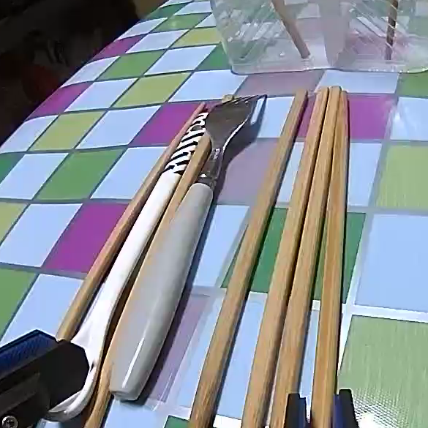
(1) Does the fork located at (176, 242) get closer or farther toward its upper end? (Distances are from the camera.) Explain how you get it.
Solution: Ends: upper (246, 91); lower (120, 398)
Axis, lower to upper (right, down, forward): (0.27, -0.71, 0.65)
Result: Farther.
